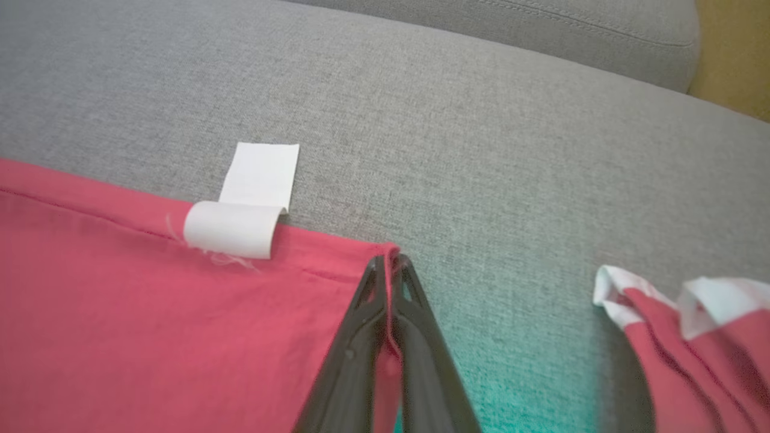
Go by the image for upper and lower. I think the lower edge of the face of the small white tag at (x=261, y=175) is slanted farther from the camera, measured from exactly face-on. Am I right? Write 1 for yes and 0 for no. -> 0
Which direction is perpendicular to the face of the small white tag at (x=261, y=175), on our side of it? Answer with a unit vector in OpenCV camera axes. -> (0.08, -0.53, -0.84)
